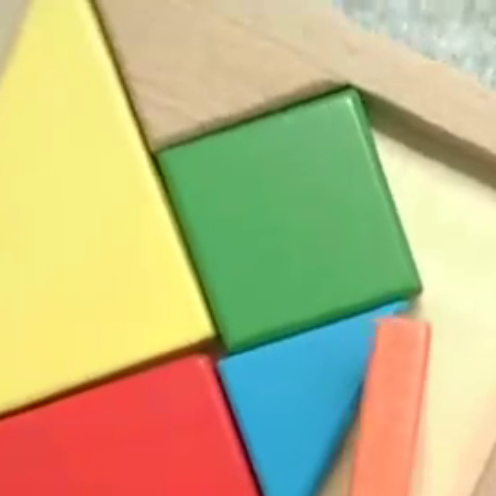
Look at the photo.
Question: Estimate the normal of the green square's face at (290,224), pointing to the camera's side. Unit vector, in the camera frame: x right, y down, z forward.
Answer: [-0.15, -0.18, -0.97]

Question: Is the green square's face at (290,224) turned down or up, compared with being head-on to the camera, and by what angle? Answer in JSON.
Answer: {"direction": "up", "degrees": 12}

